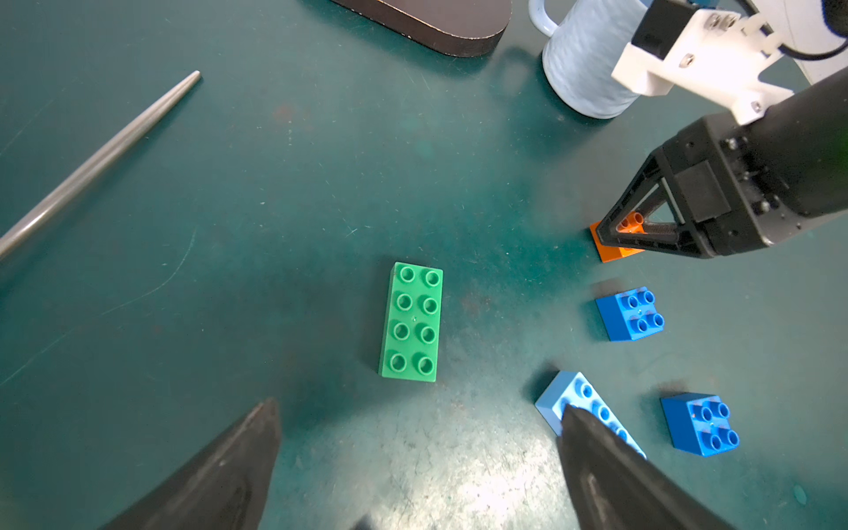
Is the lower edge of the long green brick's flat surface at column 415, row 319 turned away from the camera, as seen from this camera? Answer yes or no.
No
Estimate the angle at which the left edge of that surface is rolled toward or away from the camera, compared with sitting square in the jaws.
Toward by 12°
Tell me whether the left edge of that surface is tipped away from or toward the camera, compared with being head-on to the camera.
Toward
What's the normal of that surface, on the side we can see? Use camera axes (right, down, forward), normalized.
[0.21, -0.30, -0.93]
